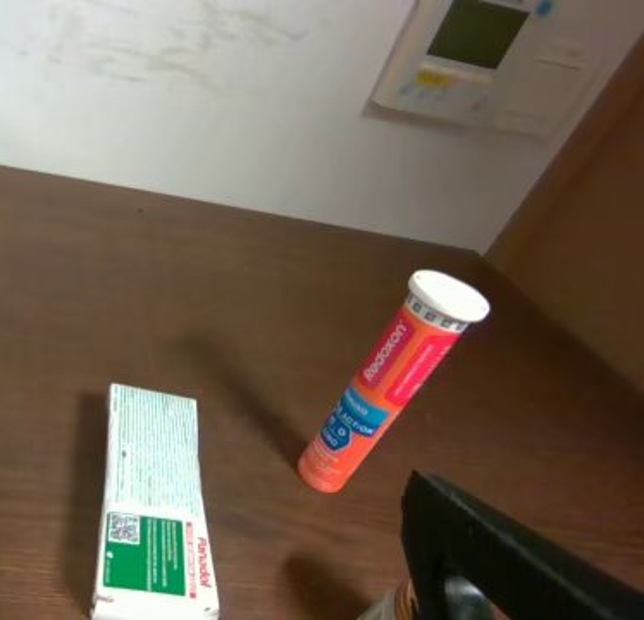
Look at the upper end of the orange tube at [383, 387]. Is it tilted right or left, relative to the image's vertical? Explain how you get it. Ends: upper [459, 281]; lower [312, 486]
Result: Right.
